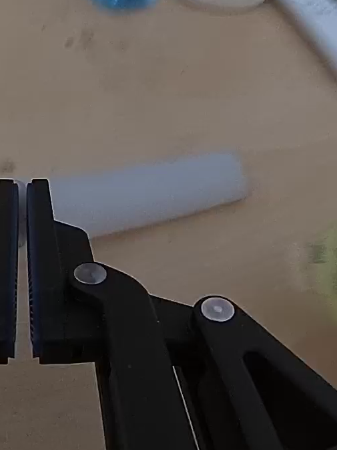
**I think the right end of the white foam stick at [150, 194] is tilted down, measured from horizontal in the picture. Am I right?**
nope

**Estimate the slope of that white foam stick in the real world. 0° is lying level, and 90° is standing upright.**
1°

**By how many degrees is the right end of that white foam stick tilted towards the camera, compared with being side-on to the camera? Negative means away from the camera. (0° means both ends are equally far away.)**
-23

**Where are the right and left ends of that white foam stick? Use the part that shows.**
[246, 171] and [53, 212]

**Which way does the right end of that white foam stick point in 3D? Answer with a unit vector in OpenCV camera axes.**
x=0.90, y=-0.20, z=0.39

